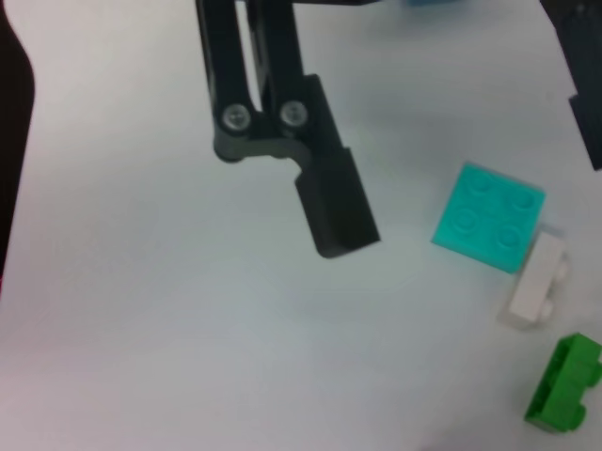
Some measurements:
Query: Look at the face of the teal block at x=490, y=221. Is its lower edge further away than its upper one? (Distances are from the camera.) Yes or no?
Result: no
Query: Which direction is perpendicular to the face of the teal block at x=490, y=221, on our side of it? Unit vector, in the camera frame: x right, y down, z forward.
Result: (-0.07, -0.25, -0.97)
